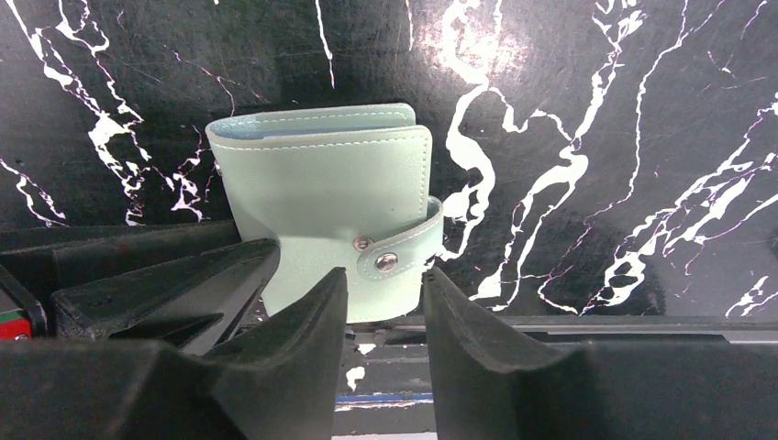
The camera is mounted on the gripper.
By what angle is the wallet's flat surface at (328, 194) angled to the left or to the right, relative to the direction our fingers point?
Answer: right by 4 deg
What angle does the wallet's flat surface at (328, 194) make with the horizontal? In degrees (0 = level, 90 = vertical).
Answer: 1 deg
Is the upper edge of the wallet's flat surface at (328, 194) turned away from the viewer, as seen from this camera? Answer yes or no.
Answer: no
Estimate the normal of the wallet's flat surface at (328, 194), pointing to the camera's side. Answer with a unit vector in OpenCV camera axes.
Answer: x=0.09, y=0.63, z=-0.77
